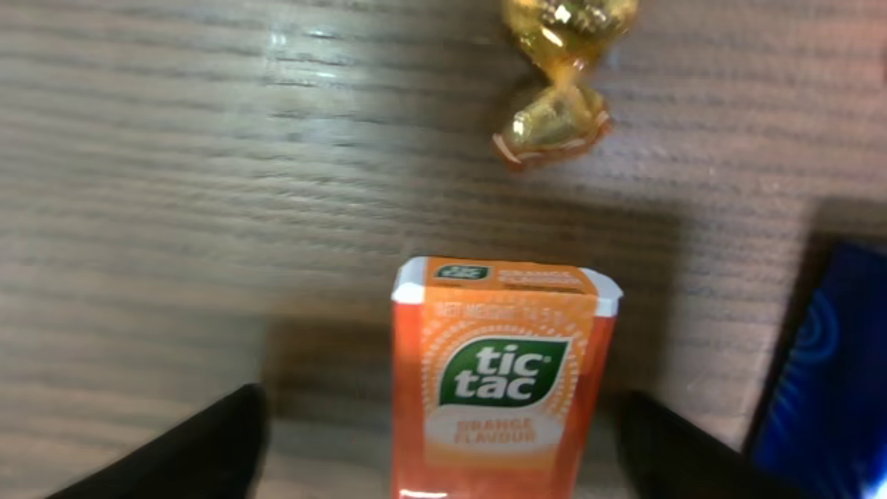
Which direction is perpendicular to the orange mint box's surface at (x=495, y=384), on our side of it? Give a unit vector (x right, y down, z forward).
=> (0.00, 0.31, -0.95)
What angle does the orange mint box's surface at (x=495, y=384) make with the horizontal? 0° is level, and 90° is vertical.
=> 0°
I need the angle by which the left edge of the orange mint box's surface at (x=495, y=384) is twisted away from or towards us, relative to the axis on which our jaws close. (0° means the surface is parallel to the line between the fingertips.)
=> Towards by 3°
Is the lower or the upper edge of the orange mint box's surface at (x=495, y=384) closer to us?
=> Upper
